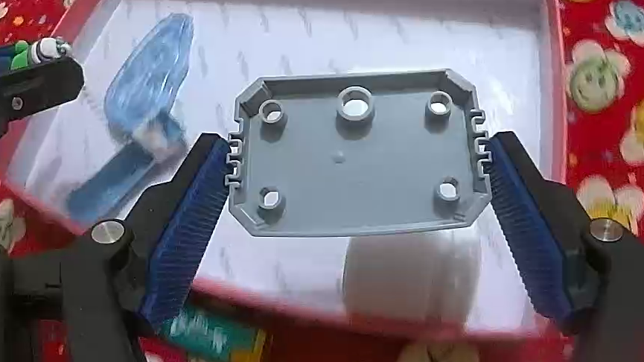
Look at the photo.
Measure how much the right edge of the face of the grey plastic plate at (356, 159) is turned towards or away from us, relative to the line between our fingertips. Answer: towards by 2°
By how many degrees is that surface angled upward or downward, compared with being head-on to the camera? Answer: up by 20°
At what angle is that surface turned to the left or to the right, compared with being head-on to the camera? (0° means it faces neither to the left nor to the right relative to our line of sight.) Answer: left by 2°
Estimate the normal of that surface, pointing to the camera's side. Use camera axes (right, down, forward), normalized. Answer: [-0.10, -0.30, -0.95]
